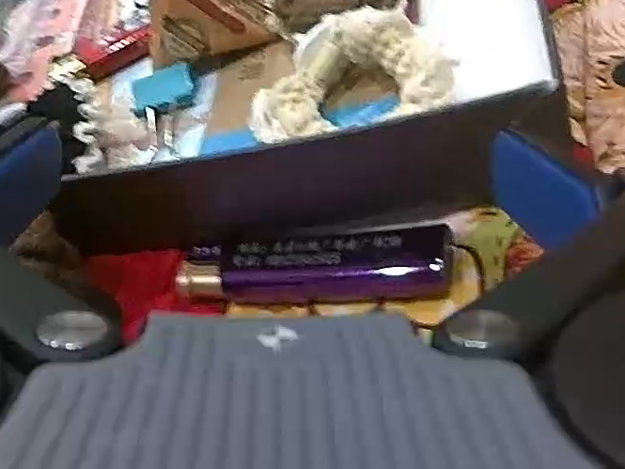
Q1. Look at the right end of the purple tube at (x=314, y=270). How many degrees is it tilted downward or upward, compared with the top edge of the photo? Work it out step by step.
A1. Ends: right (x=452, y=256); left (x=175, y=275)
Result: 4 degrees up.

